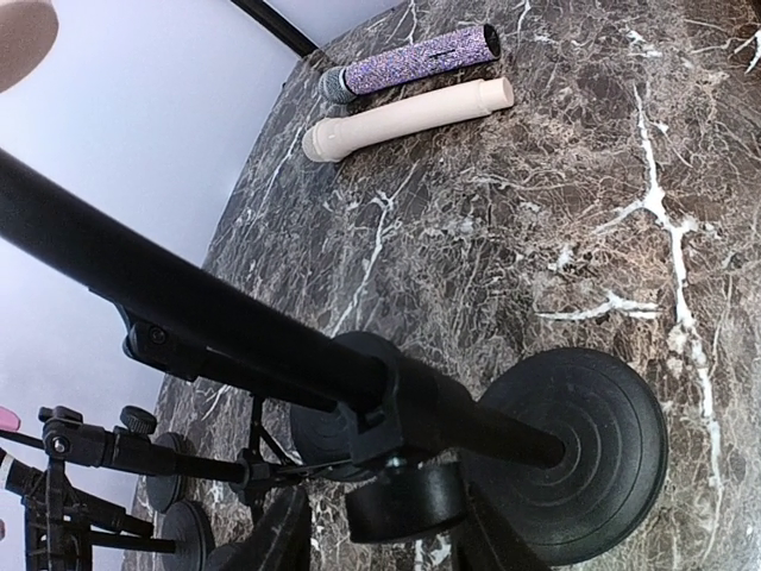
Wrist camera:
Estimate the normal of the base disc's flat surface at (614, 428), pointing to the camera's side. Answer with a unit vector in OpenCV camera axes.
(-0.62, -0.42, -0.67)

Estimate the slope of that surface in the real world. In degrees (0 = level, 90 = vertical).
3 deg.

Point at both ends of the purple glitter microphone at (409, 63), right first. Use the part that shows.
(499, 39) and (321, 93)

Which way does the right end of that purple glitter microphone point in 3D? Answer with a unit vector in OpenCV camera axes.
(0.73, 0.10, -0.68)

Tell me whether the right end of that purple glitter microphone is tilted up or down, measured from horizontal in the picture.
Up.

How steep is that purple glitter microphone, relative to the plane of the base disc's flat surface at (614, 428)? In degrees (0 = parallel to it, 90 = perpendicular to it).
2 deg.

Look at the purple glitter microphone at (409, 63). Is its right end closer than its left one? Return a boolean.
True

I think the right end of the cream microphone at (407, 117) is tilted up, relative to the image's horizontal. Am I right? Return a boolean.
True

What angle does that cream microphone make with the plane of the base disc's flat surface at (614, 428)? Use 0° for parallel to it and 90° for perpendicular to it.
4 deg.

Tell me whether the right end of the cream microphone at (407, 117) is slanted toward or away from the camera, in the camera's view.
Toward.

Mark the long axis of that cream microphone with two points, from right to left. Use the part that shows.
(512, 91) and (303, 150)

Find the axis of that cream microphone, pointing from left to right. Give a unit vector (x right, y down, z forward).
(0.78, 0.00, -0.62)

